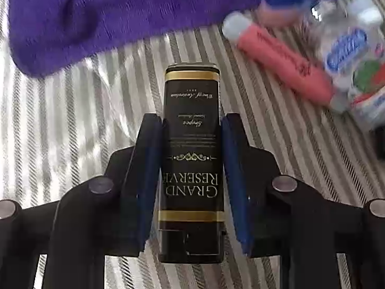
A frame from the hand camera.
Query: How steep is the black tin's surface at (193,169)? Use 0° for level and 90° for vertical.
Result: 5°
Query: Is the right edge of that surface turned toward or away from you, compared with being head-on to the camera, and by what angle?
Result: Away from me by 2°
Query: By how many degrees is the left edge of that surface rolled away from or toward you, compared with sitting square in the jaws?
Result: 0°
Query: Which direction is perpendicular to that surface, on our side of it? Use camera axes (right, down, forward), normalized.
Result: x=0.02, y=-0.21, z=-0.98
